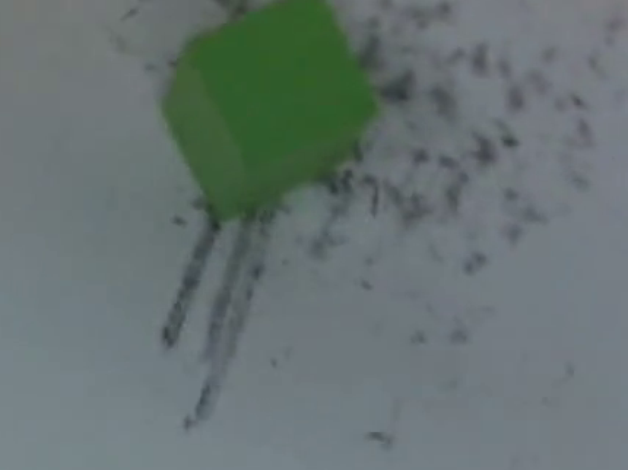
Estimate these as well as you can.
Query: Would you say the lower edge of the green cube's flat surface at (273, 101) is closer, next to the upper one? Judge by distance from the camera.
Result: yes
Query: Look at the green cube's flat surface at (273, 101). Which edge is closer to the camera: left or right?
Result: the left edge
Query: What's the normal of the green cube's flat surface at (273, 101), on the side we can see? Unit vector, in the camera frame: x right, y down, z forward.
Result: [0.22, -0.30, -0.93]
